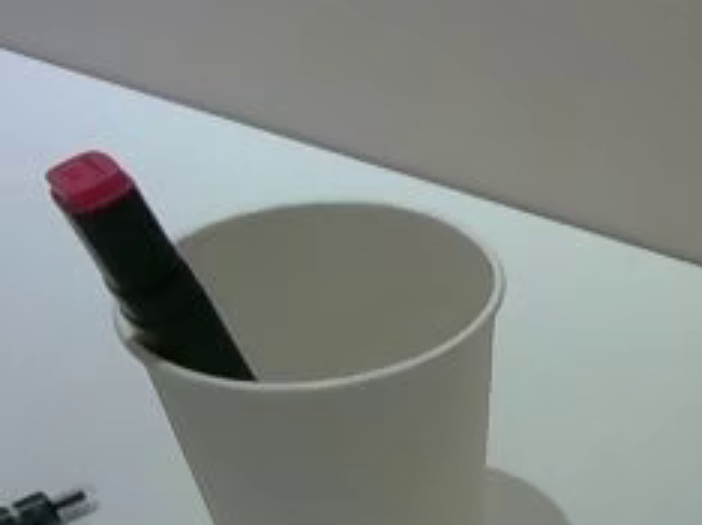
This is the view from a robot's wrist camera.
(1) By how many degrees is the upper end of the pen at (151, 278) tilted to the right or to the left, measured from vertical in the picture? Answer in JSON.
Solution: {"direction": "left", "degrees": 33}
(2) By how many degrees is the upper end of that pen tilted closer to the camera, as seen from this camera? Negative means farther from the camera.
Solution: 33
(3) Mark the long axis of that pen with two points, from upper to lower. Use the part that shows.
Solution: (71, 157) and (225, 392)
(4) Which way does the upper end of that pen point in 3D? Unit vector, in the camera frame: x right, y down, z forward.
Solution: x=-0.32, y=-0.75, z=-0.57
